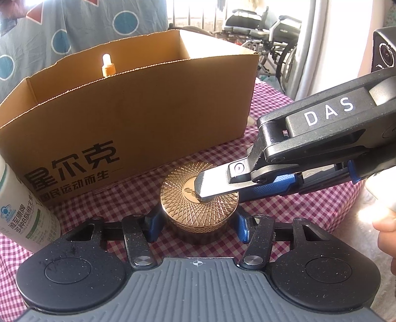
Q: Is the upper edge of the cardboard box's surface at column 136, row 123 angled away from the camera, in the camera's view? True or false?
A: False.
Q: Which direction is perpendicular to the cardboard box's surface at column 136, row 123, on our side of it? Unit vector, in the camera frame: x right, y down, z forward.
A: [0.44, 0.68, -0.59]
